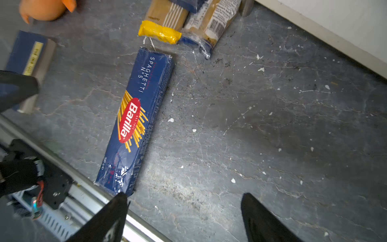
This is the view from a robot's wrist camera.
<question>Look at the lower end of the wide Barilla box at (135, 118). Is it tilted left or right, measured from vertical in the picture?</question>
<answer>Left.</answer>
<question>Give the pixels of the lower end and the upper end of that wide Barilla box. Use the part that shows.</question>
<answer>(110, 194) and (159, 49)</answer>
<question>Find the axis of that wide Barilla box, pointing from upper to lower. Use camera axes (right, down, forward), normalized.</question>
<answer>x=-0.32, y=0.94, z=-0.06</answer>
